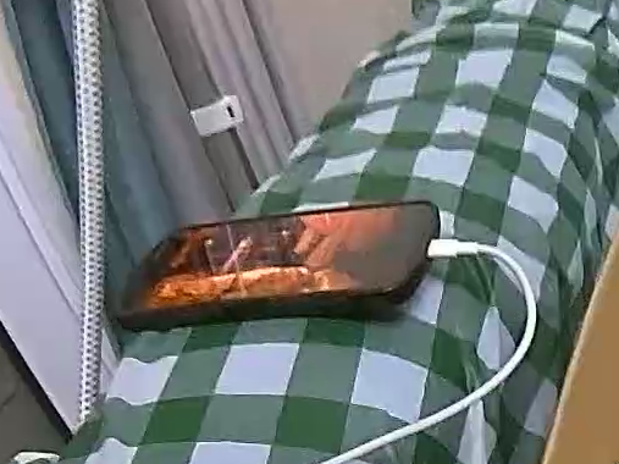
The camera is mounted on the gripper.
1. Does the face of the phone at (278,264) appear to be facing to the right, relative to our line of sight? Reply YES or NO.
NO
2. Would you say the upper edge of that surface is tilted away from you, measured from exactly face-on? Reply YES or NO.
YES
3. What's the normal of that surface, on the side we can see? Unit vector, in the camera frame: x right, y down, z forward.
x=-0.28, y=-0.83, z=-0.48
